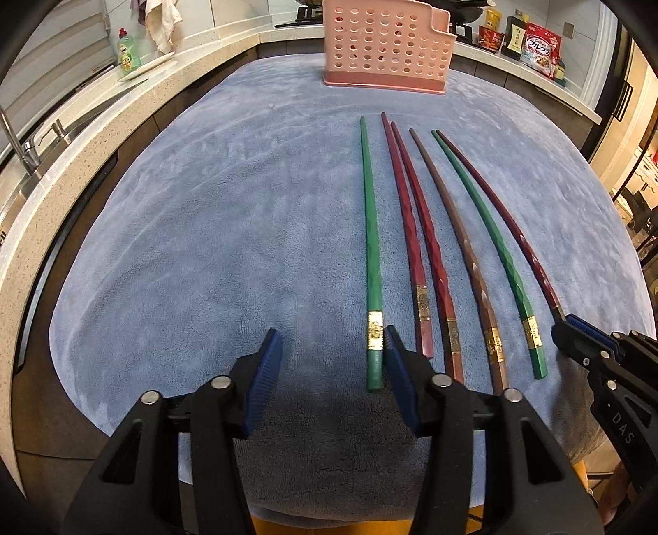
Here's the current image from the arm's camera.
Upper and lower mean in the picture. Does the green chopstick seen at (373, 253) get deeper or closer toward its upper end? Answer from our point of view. deeper
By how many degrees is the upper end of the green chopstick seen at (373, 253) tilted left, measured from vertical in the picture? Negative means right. 3
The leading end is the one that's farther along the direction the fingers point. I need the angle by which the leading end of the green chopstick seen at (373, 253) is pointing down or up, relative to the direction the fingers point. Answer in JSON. {"direction": "up", "degrees": 45}
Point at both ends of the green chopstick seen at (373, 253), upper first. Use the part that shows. (362, 116) and (375, 390)
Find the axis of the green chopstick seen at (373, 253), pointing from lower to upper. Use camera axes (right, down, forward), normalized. x=0.05, y=-0.86, z=0.50
